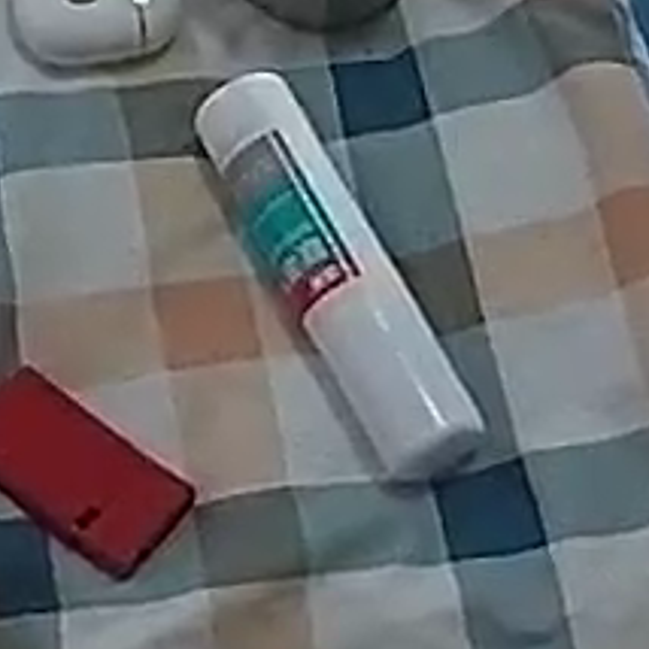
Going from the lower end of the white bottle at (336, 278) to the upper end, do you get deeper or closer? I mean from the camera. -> deeper
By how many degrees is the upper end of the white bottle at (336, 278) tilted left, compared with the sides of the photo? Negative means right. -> 29
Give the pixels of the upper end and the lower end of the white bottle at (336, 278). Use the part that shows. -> (228, 81) and (445, 475)
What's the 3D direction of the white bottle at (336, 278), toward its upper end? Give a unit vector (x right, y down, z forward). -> x=-0.45, y=-0.84, z=0.29
